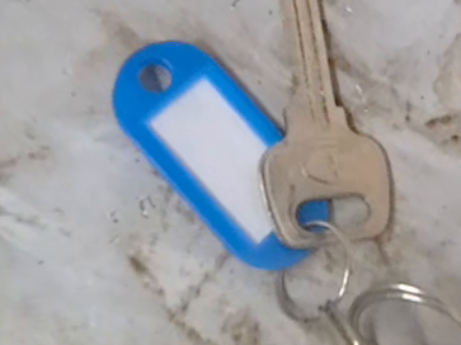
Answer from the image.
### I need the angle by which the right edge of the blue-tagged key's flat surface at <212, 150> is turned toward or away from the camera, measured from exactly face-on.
1° away

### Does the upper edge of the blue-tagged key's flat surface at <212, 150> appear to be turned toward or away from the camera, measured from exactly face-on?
Away

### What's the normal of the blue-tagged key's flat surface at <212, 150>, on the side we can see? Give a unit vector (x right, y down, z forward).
x=0.03, y=-0.25, z=-0.97

